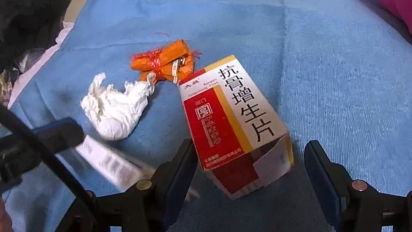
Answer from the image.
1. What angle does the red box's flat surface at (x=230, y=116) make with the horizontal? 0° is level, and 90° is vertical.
5°
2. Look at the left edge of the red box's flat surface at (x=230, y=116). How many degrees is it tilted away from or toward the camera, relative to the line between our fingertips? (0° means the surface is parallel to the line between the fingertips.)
12° away
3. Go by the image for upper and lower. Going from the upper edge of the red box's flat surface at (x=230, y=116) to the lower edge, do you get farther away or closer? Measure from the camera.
closer
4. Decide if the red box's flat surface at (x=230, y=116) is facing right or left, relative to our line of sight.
left
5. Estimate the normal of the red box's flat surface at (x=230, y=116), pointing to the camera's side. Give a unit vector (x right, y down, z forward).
(-0.34, -0.61, -0.72)
